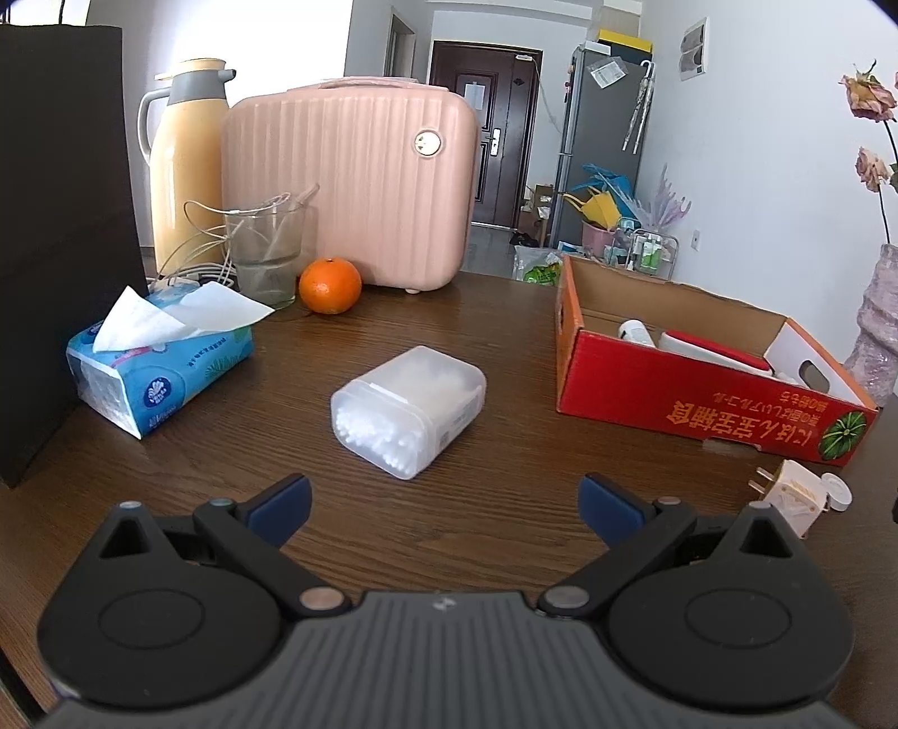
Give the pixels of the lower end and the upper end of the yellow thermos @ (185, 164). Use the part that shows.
(175, 274) and (209, 57)
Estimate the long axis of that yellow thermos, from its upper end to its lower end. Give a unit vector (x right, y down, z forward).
x=-0.18, y=0.93, z=0.31
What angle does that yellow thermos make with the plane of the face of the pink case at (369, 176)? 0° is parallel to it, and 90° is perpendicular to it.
13°.
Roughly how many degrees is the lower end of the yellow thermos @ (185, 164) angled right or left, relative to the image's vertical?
9° left.
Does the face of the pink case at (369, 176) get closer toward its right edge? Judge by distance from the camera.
Yes.
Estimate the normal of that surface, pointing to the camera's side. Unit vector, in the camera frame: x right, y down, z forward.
x=-0.10, y=0.51, z=-0.86
